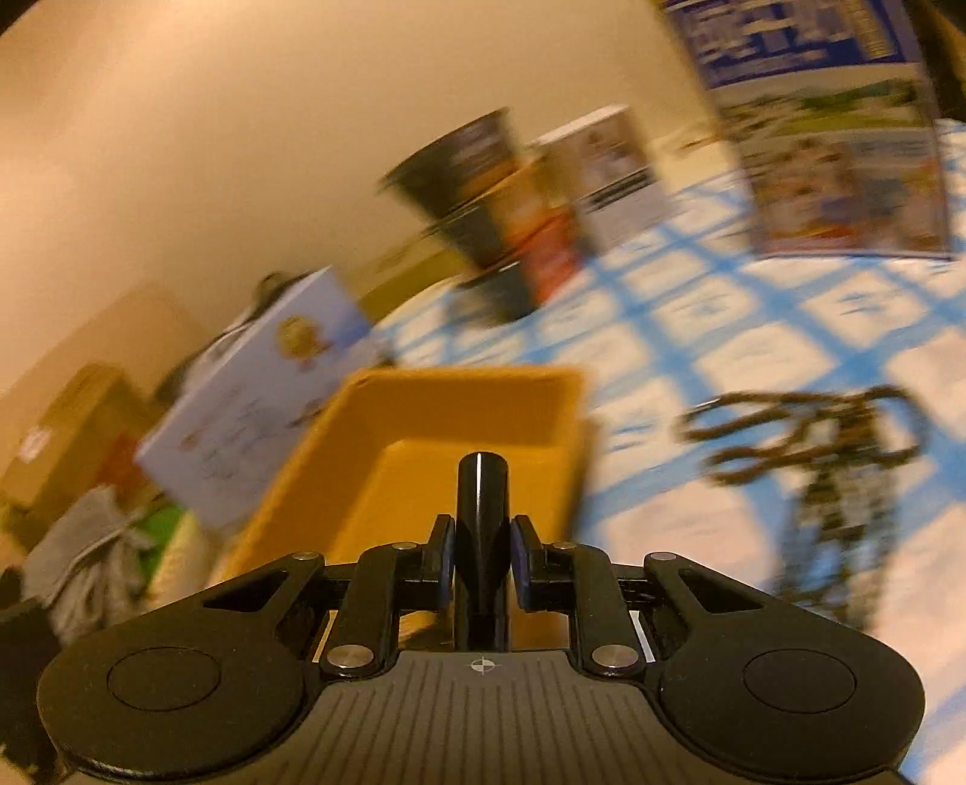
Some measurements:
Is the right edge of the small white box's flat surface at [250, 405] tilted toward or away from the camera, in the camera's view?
away from the camera
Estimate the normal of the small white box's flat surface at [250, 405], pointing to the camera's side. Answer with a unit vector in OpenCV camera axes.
(0.62, 0.04, -0.78)
